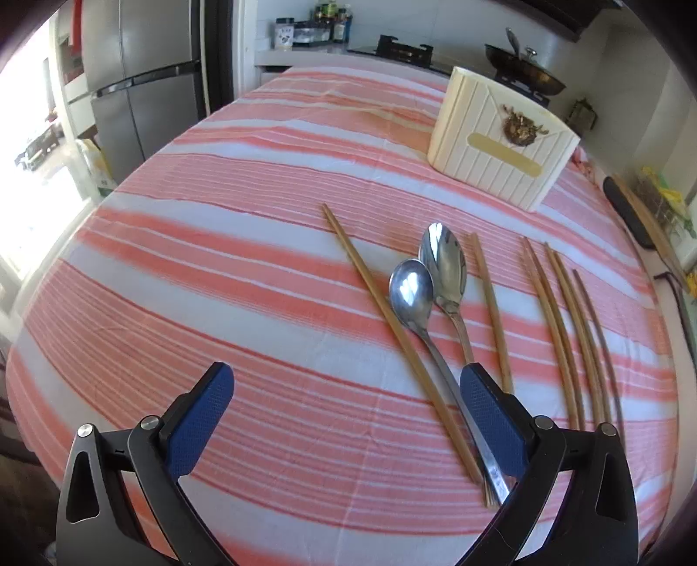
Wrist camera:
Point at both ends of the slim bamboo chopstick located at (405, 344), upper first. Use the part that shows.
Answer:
(322, 203) and (481, 484)
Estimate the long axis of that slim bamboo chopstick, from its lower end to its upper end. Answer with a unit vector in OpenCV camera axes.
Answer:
[-0.42, -0.78, 0.46]
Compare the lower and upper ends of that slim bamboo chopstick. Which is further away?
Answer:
the upper end
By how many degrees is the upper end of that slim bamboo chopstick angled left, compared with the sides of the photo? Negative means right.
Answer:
29
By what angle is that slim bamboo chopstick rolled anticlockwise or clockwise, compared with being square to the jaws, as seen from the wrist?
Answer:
33 degrees anticlockwise
